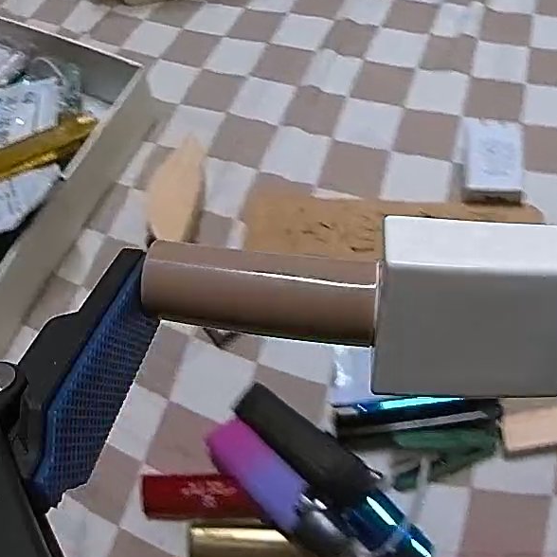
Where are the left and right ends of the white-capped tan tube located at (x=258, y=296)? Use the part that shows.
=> (x=141, y=277) and (x=376, y=308)
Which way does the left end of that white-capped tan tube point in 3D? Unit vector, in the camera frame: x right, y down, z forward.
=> x=-0.96, y=-0.11, z=0.24
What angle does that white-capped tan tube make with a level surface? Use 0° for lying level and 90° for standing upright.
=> 0 degrees
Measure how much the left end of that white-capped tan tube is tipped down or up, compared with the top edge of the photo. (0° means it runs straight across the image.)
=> up by 7 degrees
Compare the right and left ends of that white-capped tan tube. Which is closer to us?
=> right
